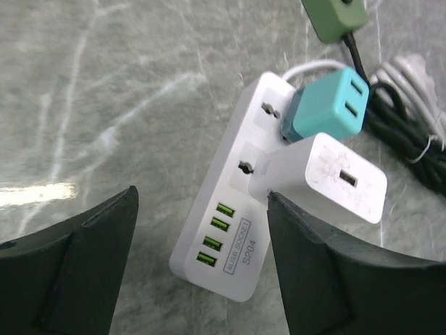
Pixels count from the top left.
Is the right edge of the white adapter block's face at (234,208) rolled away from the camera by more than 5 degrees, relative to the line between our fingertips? Yes.
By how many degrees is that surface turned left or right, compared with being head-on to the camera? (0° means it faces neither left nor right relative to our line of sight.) Right by 27 degrees.
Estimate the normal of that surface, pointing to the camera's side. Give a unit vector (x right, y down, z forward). (0.42, -0.19, -0.89)
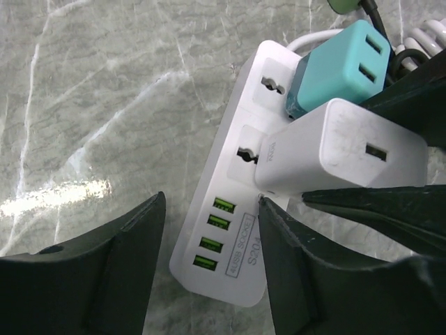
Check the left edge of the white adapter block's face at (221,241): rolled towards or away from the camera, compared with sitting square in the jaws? Towards the camera.
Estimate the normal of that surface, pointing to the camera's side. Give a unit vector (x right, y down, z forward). (0.23, -0.11, -0.97)
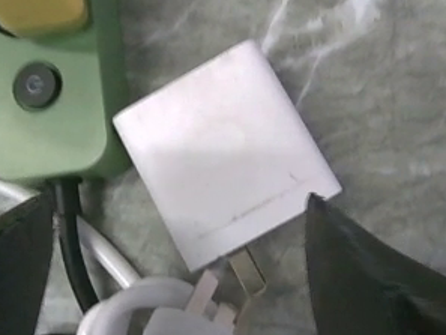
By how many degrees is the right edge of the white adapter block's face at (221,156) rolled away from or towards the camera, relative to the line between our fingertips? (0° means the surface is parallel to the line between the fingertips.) Towards the camera by 10 degrees.
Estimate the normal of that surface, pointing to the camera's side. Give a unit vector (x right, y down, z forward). (-0.14, -0.06, -0.99)
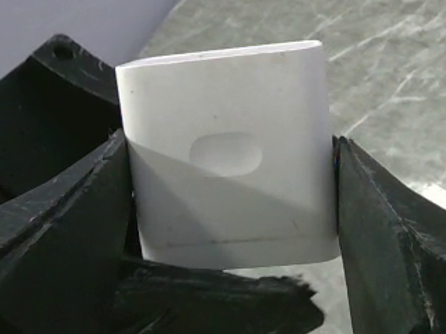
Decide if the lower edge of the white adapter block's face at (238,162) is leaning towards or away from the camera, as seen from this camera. Away from the camera.
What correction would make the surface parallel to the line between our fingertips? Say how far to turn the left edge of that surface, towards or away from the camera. Turn it towards the camera by 2 degrees.
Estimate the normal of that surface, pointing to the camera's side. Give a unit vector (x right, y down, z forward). (-0.10, 0.31, -0.95)
